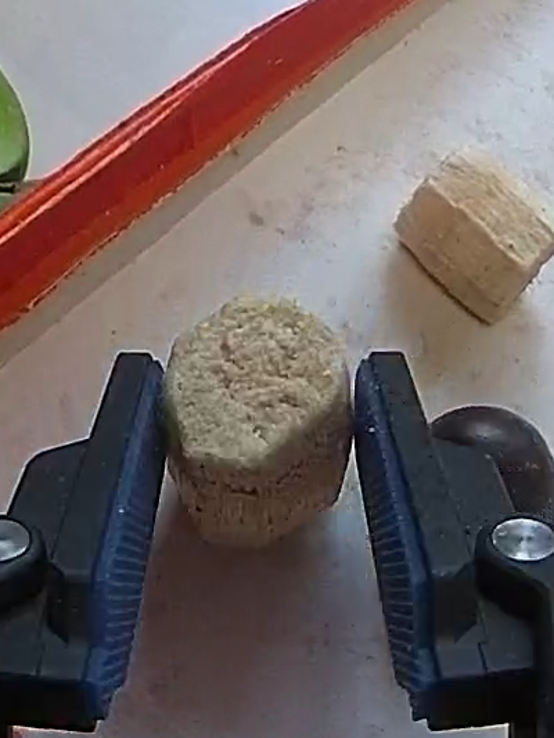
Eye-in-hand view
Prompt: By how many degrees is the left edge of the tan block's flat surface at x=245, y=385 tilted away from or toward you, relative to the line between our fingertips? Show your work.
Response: Normal (right, down, forward): x=0.01, y=-0.45, z=-0.89
Line between the fingertips: x=1.00, y=0.00, z=0.04
Result: away by 1 degree

